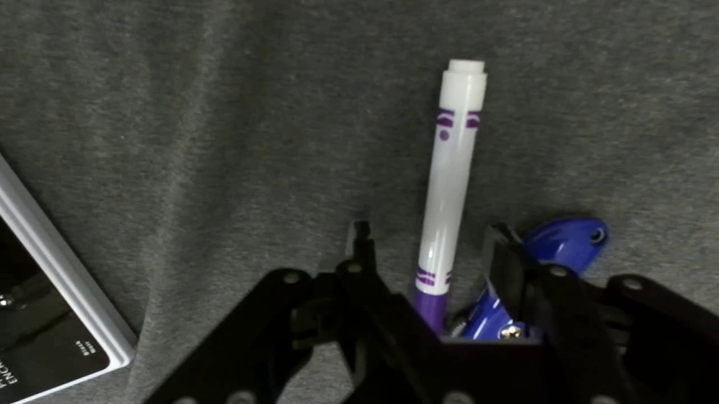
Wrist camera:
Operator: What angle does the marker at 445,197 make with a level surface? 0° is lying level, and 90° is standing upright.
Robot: 0°
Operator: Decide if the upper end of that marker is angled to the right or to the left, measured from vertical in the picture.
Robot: Right
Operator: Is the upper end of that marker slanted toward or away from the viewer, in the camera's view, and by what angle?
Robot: 19° toward
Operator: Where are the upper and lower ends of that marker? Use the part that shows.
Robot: 467,60 and 425,330
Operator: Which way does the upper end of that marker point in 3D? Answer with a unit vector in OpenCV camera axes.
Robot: [0.08, -0.94, -0.33]
